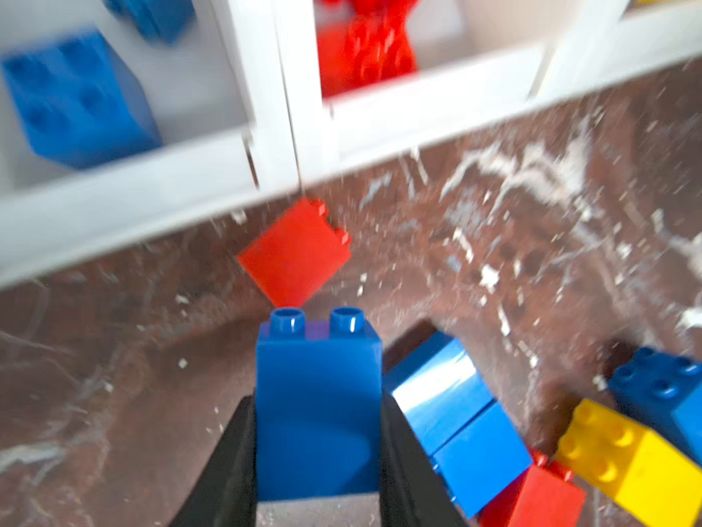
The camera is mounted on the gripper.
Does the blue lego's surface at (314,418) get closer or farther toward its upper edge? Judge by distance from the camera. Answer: Closer
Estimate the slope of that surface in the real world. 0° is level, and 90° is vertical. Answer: 6 degrees
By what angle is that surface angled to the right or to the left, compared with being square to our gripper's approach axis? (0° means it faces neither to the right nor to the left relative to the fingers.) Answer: Right by 4 degrees
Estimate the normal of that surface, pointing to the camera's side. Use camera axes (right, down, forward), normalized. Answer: x=0.16, y=0.13, z=-0.98
